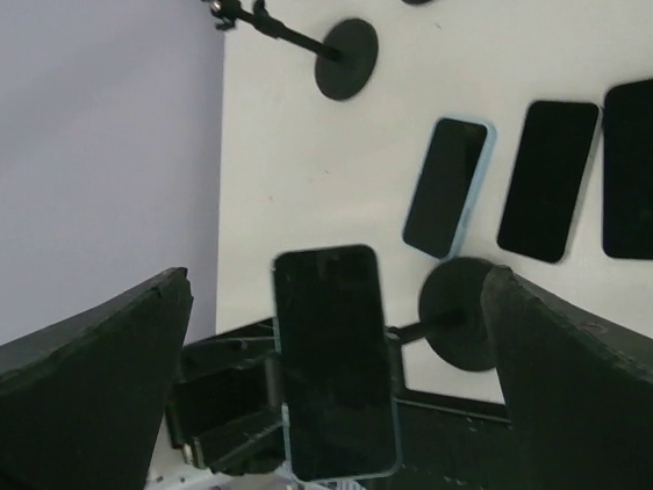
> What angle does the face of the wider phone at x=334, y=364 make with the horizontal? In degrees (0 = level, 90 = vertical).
46°
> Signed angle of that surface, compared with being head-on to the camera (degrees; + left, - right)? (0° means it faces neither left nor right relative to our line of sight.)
1
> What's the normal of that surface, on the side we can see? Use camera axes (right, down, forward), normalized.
x=-0.04, y=-0.06, z=-1.00
